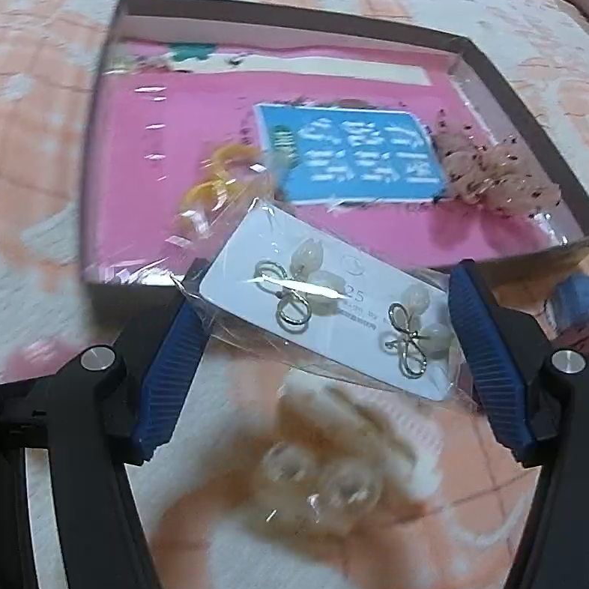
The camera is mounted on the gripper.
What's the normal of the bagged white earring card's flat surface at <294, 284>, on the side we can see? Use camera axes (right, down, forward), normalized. [0.21, -0.46, -0.86]
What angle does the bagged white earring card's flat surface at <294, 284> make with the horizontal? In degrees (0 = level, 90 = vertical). 1°.
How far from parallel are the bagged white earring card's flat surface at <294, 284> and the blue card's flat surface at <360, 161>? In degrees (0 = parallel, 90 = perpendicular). 3°.
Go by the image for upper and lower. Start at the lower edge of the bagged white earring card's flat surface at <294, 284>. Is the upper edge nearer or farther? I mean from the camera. Farther.
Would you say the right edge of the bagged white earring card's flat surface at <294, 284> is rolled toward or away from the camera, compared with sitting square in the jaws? Away.
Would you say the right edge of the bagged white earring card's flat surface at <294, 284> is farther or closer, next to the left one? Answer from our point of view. Farther.
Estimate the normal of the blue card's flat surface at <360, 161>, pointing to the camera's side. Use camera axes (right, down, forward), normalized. [0.25, -0.44, -0.86]
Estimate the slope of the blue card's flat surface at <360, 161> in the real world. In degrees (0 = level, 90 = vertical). 2°.
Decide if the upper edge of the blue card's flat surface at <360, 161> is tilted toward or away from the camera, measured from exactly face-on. Away.
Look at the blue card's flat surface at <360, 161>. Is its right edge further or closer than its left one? Further.
